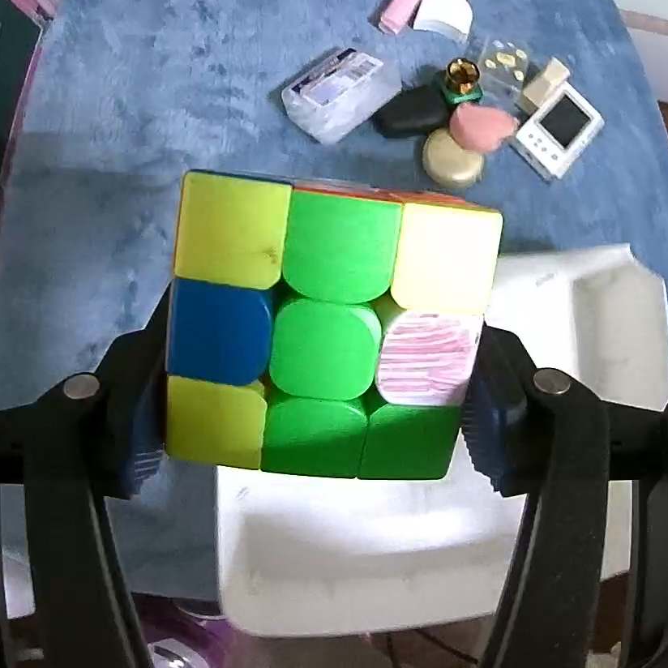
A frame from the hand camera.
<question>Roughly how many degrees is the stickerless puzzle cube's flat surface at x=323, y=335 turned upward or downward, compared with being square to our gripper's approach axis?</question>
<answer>15° up.</answer>
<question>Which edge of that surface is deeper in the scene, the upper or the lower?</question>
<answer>Lower.</answer>
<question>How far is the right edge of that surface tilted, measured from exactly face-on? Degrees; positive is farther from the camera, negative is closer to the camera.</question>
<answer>2</answer>
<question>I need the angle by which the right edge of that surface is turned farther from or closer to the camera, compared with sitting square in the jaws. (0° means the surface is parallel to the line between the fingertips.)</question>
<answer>1° closer.</answer>
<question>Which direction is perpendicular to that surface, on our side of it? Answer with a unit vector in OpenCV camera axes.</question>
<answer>(0.05, 0.34, -0.94)</answer>
